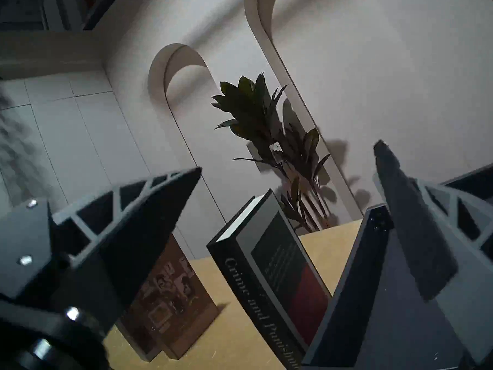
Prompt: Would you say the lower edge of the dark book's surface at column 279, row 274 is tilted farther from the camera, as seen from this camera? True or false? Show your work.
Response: Normal (right, down, forward): [0.79, -0.37, -0.49]
Result: False.

